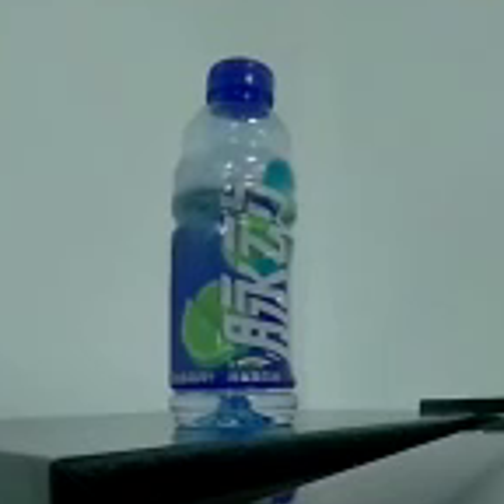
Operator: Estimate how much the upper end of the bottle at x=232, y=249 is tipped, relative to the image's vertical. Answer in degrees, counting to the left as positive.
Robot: -2
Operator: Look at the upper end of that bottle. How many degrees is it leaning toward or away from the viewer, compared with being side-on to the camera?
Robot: 20° away from the viewer
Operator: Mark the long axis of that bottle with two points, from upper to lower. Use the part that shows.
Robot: x=242, y=60 and x=229, y=429
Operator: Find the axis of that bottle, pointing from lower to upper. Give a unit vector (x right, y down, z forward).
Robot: x=0.03, y=-0.95, z=0.30
